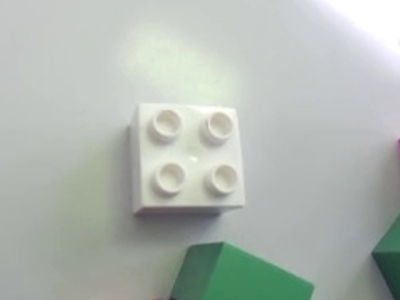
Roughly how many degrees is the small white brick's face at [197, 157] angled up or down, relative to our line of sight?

14° up

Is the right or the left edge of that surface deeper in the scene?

right

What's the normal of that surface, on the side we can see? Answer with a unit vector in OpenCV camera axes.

(0.30, -0.25, -0.92)

